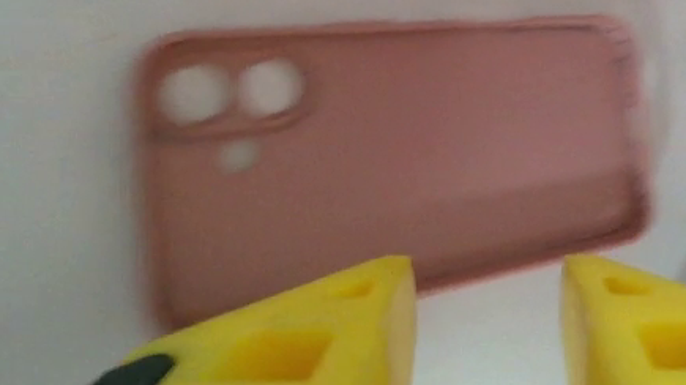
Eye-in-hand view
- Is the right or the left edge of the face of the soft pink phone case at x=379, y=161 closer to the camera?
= Left
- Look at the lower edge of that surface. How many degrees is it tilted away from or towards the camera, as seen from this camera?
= 2° away
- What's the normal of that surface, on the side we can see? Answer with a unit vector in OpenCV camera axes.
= (0.26, 0.07, -0.96)
